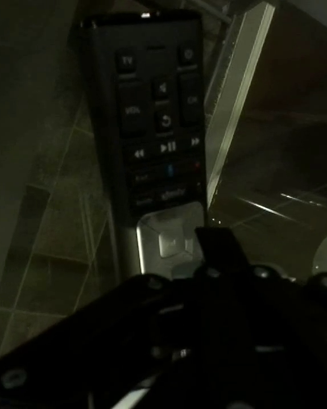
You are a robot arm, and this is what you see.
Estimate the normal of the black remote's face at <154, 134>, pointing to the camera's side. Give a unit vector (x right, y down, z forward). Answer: x=0.41, y=0.26, z=-0.88
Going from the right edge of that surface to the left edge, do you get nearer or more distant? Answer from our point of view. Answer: nearer
